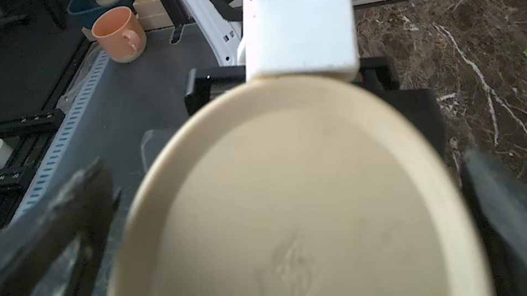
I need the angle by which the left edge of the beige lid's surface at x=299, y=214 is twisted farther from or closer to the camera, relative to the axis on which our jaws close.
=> 7° farther
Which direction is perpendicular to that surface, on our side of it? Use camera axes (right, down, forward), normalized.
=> [-0.18, -0.14, -0.98]
